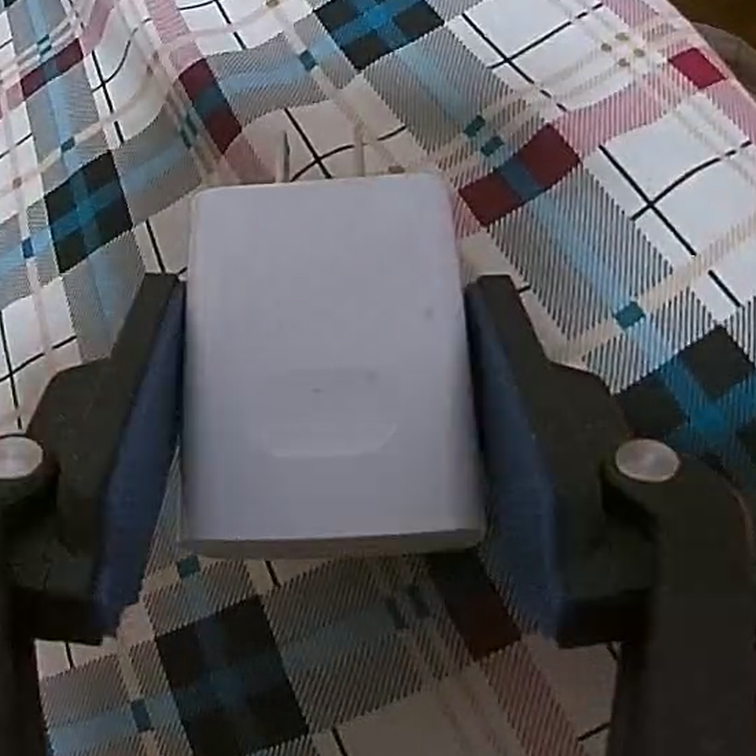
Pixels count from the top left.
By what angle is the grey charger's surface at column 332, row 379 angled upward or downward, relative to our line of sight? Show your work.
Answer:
Normal (right, down, forward): x=-0.04, y=-0.24, z=-0.97
Result: up by 14 deg
